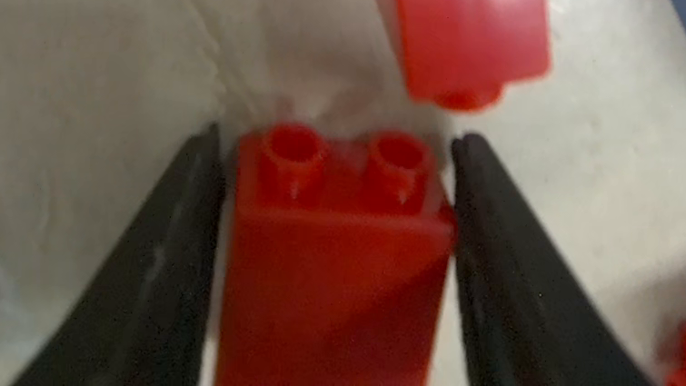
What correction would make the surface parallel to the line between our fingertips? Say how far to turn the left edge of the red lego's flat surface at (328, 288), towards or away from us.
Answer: Turn it 2° away from us
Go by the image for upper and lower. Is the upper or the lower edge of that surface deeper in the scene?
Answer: Lower
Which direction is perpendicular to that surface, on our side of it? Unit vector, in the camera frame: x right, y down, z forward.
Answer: x=0.04, y=0.59, z=-0.80
